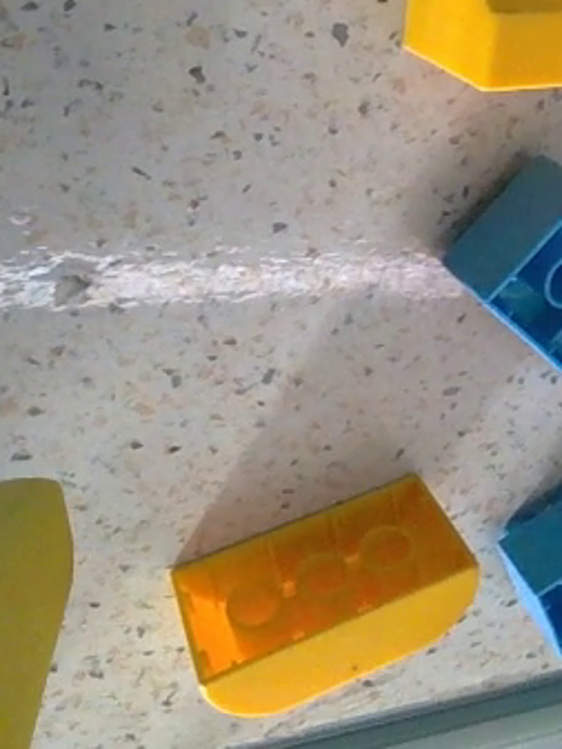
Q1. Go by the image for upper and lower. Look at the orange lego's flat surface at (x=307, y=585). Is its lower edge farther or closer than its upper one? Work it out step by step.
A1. Normal (right, down, forward): x=-0.18, y=-0.76, z=-0.63
Result: closer

